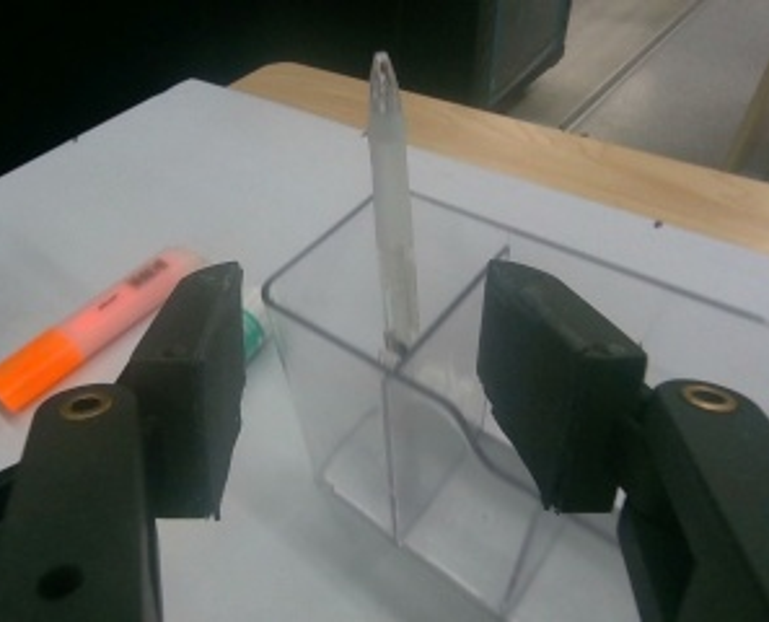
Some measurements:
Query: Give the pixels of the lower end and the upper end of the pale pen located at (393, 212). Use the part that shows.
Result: (403, 361) and (381, 52)
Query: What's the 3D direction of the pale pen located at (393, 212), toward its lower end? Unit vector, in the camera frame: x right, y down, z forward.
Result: (0.08, 0.96, 0.29)
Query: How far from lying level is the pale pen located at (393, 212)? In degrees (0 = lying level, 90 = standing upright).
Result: 61 degrees
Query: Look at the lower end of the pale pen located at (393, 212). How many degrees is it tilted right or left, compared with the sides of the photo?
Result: right by 4 degrees
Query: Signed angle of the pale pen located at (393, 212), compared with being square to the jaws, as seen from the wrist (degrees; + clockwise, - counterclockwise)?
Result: -7
